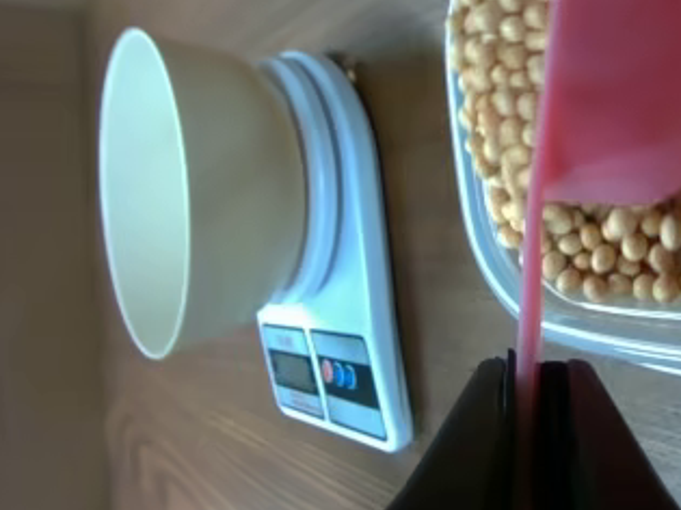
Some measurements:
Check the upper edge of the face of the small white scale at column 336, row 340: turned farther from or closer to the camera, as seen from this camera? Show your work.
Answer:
Normal (right, down, forward): [-0.87, 0.24, -0.43]
Result: closer
